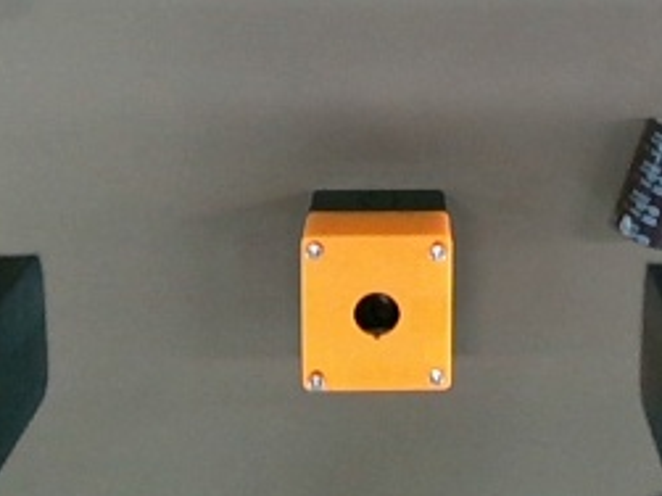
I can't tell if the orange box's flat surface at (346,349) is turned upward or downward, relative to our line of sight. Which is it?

Down.

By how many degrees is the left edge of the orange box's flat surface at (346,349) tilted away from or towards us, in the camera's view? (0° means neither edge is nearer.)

3° away.

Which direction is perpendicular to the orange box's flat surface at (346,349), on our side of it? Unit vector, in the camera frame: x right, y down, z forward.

x=-0.06, y=0.39, z=-0.92

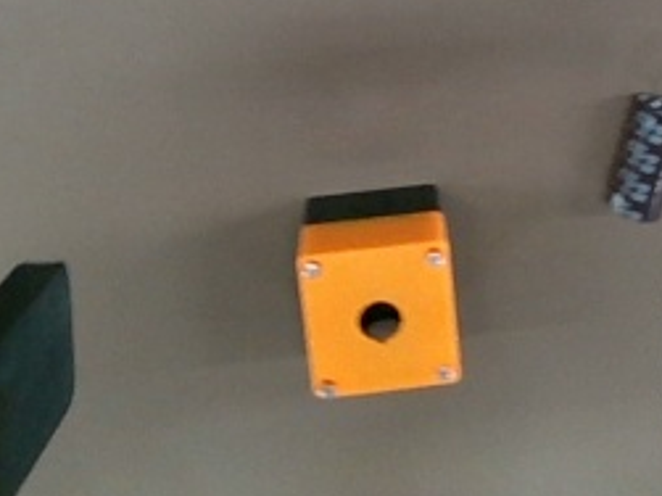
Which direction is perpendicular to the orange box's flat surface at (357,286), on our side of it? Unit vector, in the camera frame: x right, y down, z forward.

x=-0.02, y=0.48, z=-0.88

